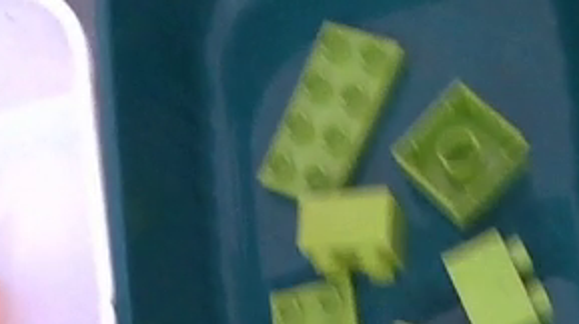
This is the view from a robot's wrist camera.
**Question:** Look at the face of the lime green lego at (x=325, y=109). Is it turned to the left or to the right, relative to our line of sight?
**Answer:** Left.

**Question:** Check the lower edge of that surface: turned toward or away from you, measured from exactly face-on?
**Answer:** Toward.

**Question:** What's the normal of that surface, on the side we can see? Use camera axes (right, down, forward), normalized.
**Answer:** x=-0.34, y=-0.36, z=-0.87

